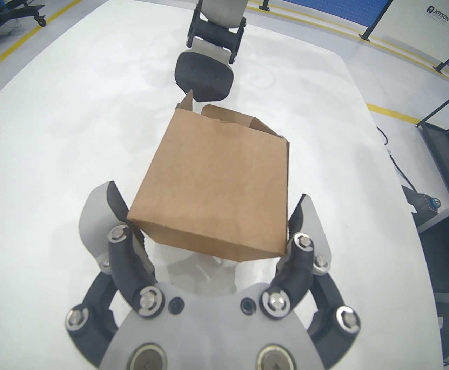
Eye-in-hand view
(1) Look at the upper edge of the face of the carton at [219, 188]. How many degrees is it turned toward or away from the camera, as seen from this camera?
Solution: Away by 26°.
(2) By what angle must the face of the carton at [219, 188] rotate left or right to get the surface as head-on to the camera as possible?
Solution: Turn it left by 11°.
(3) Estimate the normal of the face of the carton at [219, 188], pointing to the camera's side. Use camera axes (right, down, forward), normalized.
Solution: [0.20, -0.45, -0.87]
